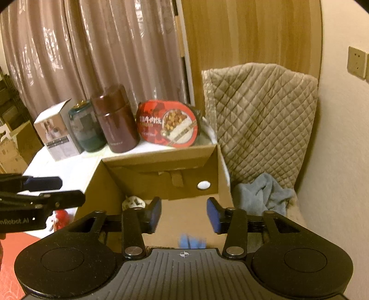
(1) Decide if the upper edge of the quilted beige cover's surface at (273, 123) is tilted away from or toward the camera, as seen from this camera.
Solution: toward
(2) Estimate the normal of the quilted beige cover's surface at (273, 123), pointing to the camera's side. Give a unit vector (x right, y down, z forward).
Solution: (-0.05, 0.51, -0.86)
